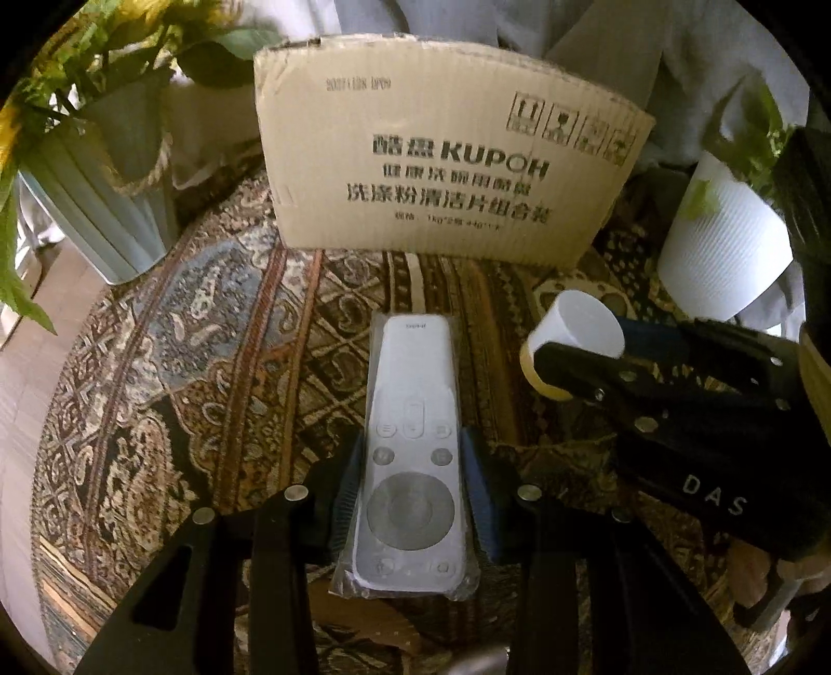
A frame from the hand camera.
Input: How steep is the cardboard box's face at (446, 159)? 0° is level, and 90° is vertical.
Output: 86 degrees
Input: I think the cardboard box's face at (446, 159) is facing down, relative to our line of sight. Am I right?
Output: yes
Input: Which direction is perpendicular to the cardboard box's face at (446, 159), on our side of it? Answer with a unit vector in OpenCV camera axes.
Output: x=0.00, y=0.85, z=-0.52
